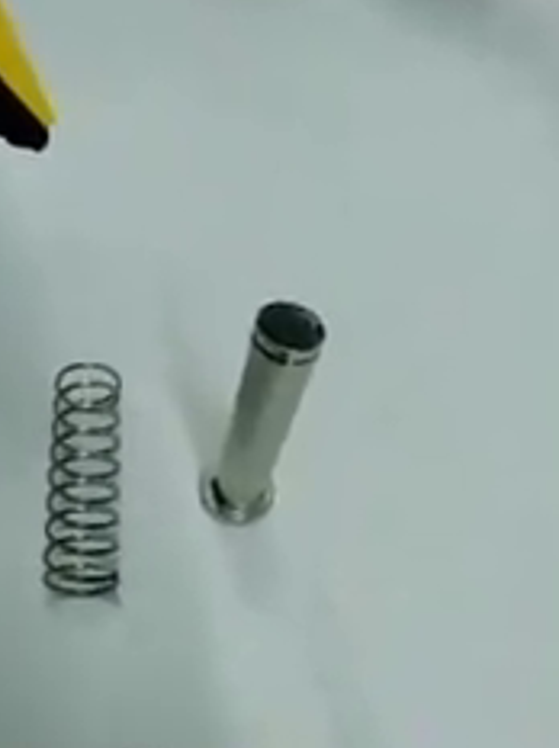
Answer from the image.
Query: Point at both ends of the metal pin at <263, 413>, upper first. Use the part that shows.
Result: <296, 303> and <228, 523>
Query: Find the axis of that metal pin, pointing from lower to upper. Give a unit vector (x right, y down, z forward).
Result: (0.19, -0.59, -0.78)
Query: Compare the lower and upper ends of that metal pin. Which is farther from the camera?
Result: the lower end
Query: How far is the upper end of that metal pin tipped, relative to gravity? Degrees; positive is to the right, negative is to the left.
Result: -1
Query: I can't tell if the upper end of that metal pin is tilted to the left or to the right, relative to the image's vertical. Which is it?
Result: to the right
